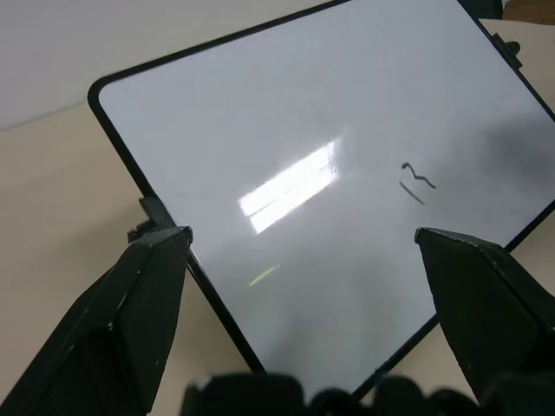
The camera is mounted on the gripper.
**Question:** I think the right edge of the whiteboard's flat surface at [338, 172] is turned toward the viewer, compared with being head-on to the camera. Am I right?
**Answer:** no

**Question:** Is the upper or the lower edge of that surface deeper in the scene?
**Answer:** the upper edge

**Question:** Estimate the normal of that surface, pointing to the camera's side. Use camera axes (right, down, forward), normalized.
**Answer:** x=0.28, y=-0.29, z=-0.91

